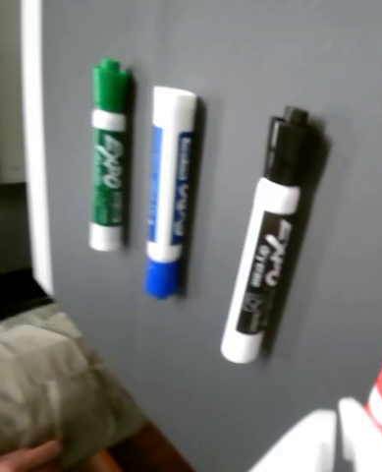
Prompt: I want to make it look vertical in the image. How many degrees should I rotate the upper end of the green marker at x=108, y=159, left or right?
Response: turn it left by 1°

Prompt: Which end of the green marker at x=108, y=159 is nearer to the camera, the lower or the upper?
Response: the upper end

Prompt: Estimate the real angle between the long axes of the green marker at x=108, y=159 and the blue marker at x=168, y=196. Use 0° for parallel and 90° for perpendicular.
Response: 1°

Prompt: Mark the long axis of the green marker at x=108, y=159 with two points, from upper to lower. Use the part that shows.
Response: x=111, y=59 and x=107, y=250

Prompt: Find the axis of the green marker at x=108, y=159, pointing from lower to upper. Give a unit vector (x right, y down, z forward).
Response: x=0.11, y=-0.89, z=-0.45

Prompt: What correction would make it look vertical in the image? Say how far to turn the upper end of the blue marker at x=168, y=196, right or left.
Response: turn it left by 5°

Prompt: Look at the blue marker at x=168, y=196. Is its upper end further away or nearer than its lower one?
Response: nearer

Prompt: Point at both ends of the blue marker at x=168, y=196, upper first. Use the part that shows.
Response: x=178, y=89 and x=160, y=298

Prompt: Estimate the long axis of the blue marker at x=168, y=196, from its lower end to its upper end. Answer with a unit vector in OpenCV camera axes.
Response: x=0.10, y=-0.89, z=-0.44

